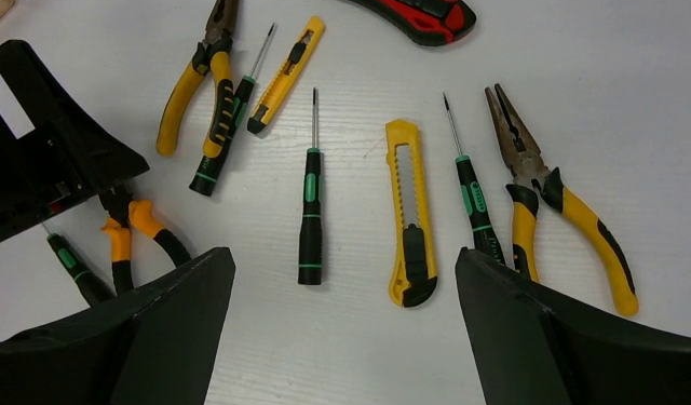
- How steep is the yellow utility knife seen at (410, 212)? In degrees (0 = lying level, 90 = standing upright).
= 2 degrees
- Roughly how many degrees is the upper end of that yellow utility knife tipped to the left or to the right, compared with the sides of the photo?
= 5 degrees to the left
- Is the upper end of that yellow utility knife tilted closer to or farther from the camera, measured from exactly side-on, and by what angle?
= 8 degrees farther from the camera
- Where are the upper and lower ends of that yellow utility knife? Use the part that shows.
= (401, 119) and (418, 307)
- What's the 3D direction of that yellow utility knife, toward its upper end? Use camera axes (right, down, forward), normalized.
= x=-0.06, y=-0.98, z=0.17
